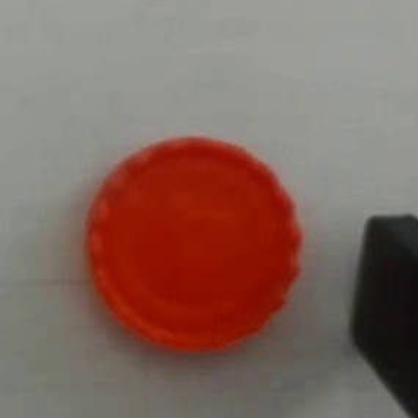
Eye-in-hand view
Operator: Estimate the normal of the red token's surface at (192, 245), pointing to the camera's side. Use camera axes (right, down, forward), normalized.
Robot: x=0.25, y=0.01, z=-0.97
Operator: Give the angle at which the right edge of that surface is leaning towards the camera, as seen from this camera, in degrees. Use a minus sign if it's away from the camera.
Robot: -14
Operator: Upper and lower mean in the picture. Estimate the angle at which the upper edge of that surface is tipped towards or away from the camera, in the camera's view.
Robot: 2° towards
